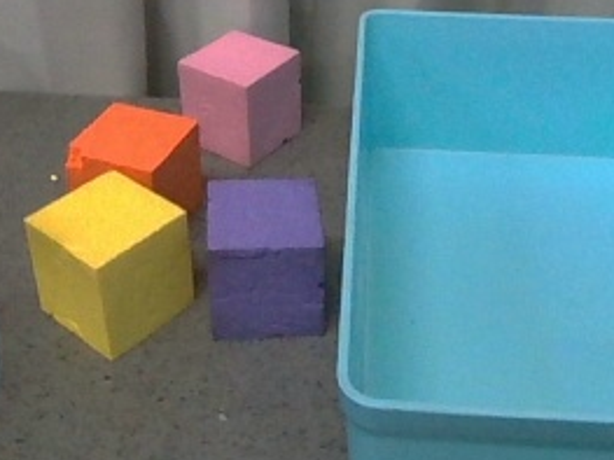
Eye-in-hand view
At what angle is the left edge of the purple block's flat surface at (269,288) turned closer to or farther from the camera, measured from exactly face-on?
Closer by 4 degrees.

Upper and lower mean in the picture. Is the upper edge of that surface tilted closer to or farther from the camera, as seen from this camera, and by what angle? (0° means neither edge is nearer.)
Closer by 42 degrees.

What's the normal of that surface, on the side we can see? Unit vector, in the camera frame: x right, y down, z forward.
x=0.08, y=0.62, z=-0.78

